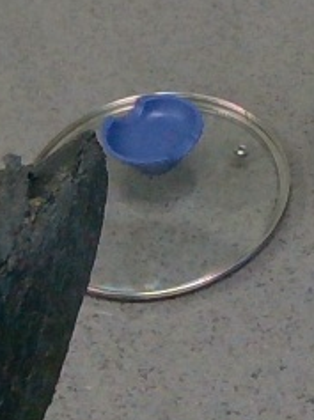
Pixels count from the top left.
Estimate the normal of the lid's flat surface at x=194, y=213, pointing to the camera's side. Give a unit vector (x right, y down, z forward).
(-0.10, -0.67, -0.73)
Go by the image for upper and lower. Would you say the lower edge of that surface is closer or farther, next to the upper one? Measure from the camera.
closer
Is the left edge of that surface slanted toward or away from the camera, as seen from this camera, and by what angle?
5° away
